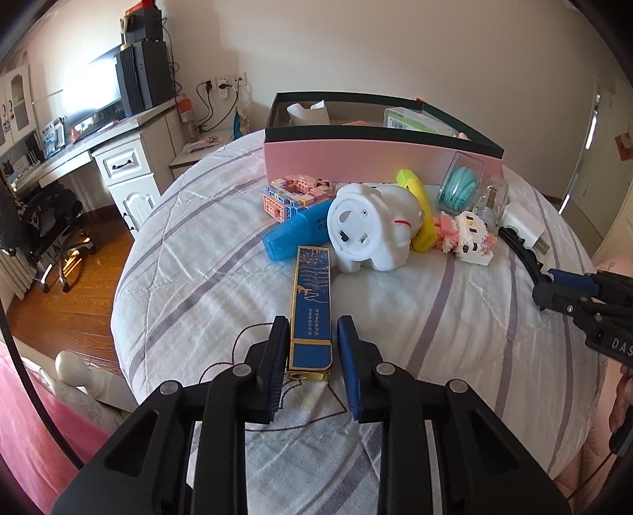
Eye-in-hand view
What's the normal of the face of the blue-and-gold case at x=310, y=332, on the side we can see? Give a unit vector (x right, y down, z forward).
x=0.05, y=-0.73, z=-0.68
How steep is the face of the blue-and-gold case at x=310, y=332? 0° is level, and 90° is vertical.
4°
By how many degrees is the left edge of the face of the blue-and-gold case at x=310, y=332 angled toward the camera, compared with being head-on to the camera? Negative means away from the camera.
2
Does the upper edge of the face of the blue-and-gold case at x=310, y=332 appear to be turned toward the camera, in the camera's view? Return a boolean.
False
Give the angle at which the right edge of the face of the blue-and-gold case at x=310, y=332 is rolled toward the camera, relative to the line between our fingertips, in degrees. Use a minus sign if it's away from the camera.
-1
